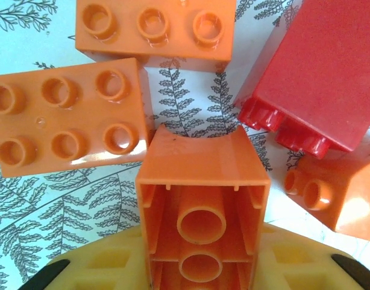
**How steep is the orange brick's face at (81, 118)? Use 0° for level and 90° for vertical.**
2 degrees

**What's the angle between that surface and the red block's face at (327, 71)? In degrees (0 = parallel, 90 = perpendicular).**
2 degrees

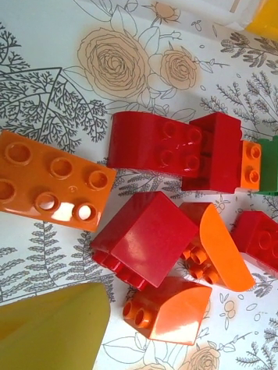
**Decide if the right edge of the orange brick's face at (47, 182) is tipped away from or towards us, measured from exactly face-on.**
Away

